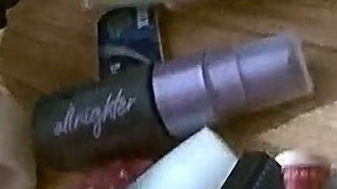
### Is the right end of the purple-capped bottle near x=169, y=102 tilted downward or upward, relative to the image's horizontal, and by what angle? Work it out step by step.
Ends: right x=305, y=61; left x=34, y=143
Result: 17° upward

